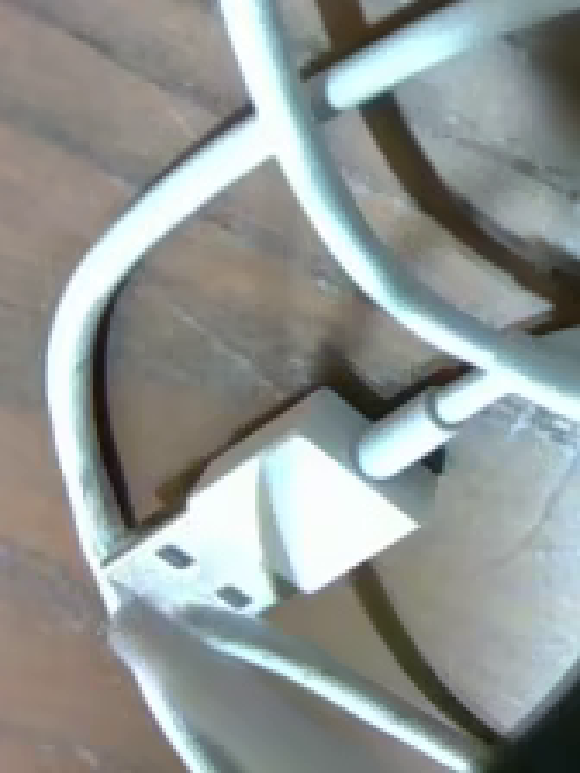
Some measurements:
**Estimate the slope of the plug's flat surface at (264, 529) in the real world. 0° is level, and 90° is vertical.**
1 degree.

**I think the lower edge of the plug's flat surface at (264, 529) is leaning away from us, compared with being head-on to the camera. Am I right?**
Yes.

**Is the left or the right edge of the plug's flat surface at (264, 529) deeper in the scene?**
Left.

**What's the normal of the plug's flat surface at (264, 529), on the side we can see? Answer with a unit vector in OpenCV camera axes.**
[-0.41, 0.66, -0.63]

